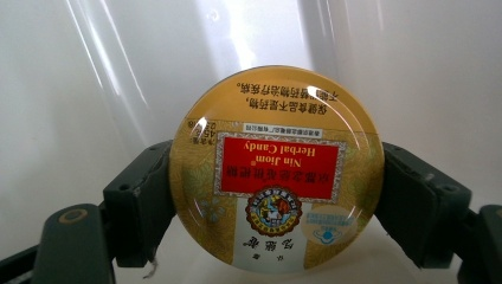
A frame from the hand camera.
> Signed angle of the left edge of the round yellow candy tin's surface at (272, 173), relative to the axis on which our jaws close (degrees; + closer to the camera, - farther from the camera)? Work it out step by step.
Normal (right, down, forward): x=0.01, y=0.17, z=-0.99
Line between the fingertips: x=1.00, y=0.01, z=0.01
Result: 0
